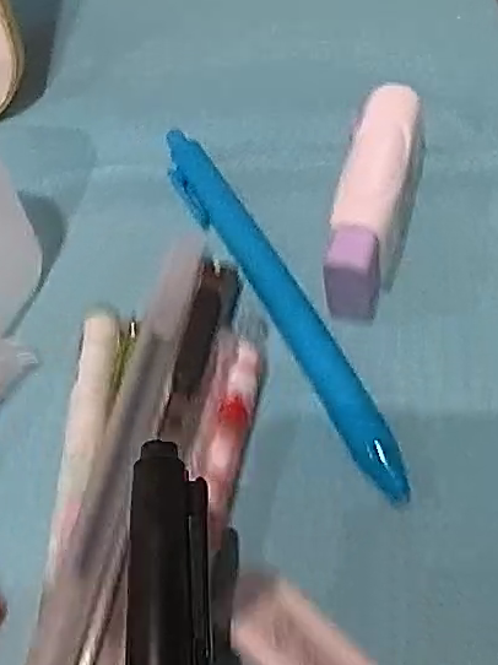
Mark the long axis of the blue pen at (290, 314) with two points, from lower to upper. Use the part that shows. (405, 502) and (165, 134)
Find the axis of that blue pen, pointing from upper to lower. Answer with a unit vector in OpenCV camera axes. (0.40, 0.68, -0.61)
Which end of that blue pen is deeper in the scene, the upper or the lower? upper
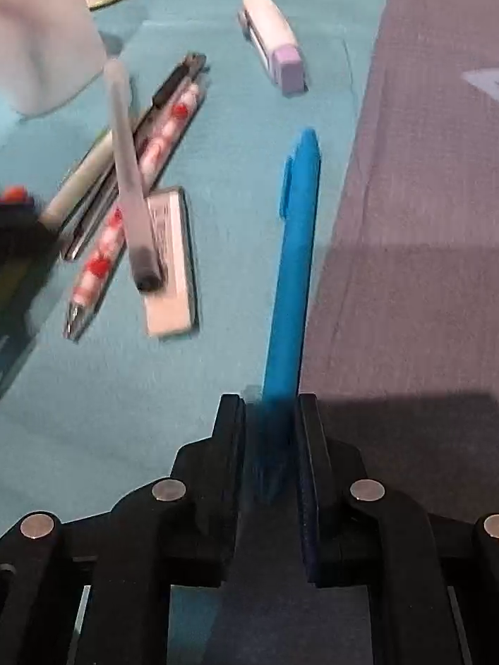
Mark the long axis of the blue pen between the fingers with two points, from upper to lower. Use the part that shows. (309, 129) and (265, 500)
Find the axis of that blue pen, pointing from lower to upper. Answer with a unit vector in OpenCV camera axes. (0.14, -0.94, 0.31)
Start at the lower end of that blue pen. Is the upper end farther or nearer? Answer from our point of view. farther
